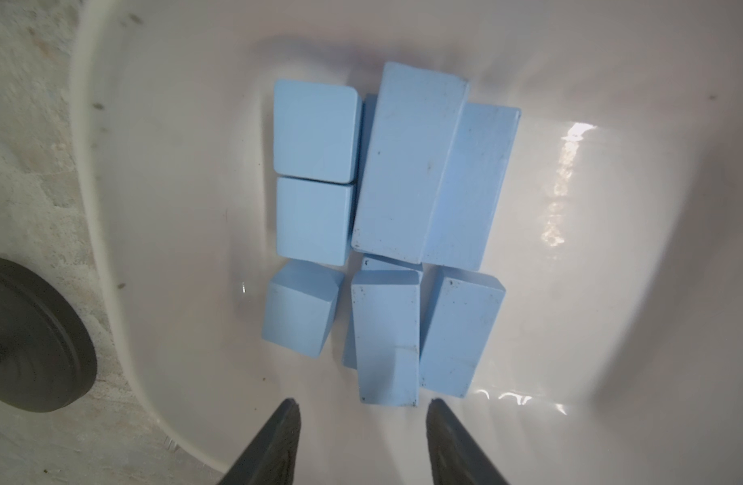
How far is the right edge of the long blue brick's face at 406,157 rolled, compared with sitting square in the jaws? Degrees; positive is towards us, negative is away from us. 7
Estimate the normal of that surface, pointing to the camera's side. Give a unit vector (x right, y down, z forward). [-0.09, 0.28, -0.95]
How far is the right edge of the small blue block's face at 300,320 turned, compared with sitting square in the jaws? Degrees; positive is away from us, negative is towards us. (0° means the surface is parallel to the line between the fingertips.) -11
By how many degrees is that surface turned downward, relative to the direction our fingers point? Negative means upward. -8
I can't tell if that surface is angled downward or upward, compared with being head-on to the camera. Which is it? Down
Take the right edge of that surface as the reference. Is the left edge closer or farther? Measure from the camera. Farther
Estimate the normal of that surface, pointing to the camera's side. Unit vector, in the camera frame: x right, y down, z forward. [-0.16, 0.29, -0.94]
